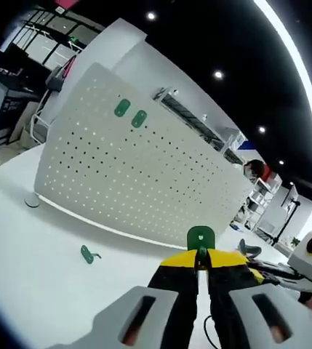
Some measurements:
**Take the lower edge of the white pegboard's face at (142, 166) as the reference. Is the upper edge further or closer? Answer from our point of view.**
closer

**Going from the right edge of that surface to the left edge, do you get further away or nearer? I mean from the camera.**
nearer

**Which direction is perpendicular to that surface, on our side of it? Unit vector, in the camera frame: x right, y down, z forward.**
x=0.25, y=0.33, z=-0.91

